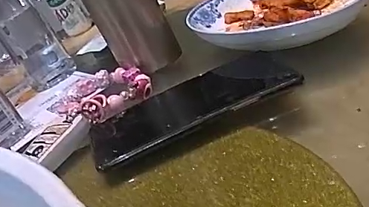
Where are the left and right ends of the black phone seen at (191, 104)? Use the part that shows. (90, 156) and (294, 59)
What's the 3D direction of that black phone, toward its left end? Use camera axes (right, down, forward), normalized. [-0.88, 0.45, -0.14]
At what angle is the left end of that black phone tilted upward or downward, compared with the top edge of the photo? 25 deg down
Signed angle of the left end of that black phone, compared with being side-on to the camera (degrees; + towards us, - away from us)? 9
